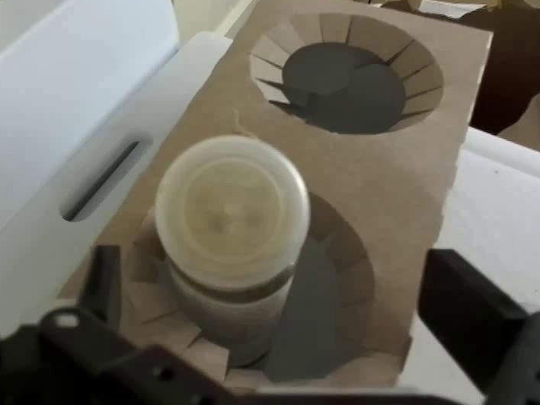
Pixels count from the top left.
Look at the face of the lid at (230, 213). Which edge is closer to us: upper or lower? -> lower
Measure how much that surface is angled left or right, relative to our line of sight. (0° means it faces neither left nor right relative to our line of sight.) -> 0 degrees
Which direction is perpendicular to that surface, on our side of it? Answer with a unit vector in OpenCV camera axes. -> (0.07, -0.20, -0.98)
